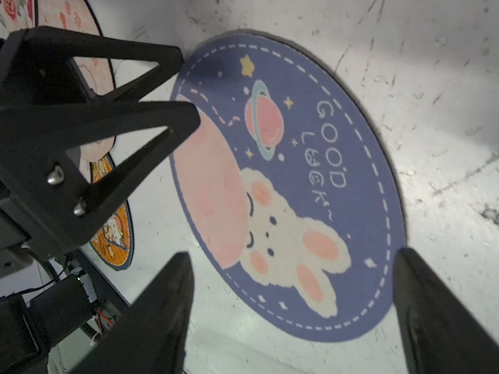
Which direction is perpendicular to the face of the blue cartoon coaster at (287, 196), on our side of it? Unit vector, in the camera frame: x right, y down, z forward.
(-0.67, 0.43, -0.60)

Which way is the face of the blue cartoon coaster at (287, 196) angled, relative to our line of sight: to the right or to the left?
Left.

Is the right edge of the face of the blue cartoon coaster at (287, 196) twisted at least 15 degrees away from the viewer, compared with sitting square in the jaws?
No.

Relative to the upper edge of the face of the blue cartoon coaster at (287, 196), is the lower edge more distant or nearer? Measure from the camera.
More distant.

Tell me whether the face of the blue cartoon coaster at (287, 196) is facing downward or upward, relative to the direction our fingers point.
Up.

